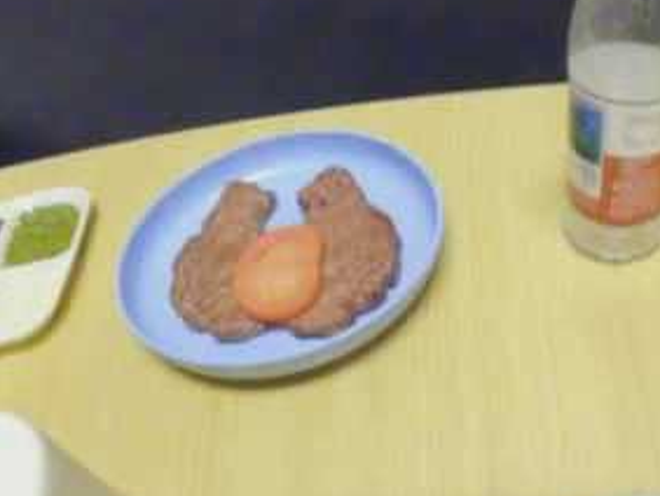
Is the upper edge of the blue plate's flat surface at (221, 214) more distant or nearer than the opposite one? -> More distant.
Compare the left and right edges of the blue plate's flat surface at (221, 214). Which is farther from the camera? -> Left.
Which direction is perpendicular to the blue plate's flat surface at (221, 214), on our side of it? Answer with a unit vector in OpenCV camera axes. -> (-0.21, -0.67, -0.72)
